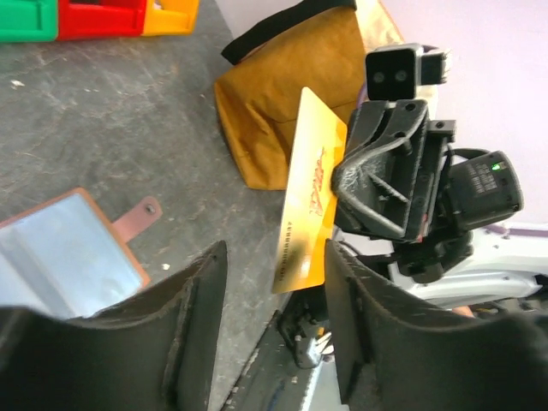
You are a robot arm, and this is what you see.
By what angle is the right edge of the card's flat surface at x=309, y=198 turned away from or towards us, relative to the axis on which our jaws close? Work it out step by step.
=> Normal (right, down, forward): [0.82, 0.09, -0.57]
Line between the fingertips: [1.00, 0.00, -0.01]
Result: away from us by 55°
